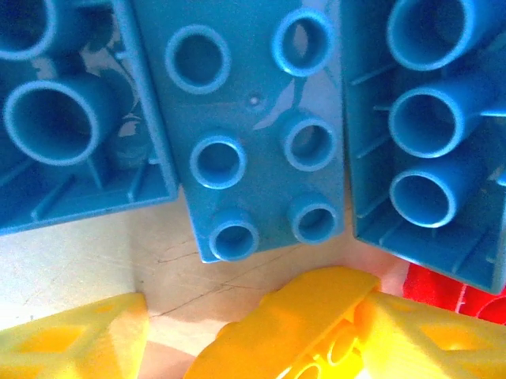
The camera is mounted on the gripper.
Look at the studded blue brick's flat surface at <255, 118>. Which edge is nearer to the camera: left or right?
the left edge

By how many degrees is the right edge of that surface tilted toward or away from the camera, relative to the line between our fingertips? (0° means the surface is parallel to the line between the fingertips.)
away from the camera by 11 degrees

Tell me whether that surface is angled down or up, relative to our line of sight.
down

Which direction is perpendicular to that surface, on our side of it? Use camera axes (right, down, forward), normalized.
x=0.21, y=0.39, z=-0.90

